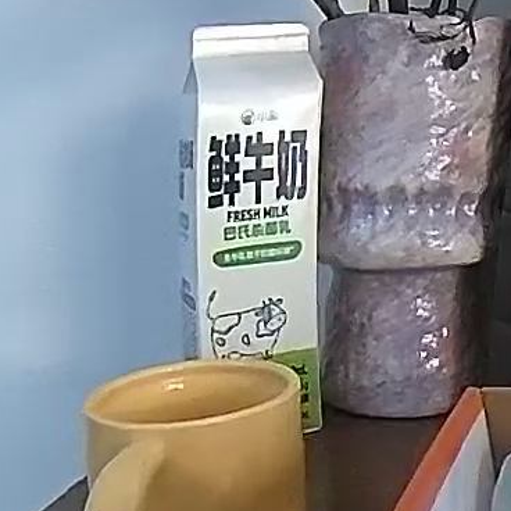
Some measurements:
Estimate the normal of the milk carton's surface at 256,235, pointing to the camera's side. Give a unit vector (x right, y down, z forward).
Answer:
(0.23, 0.12, -0.97)
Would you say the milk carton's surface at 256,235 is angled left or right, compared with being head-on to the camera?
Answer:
Right.
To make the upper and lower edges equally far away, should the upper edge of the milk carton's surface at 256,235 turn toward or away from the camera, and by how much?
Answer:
Turn it away from the camera by 6 degrees.
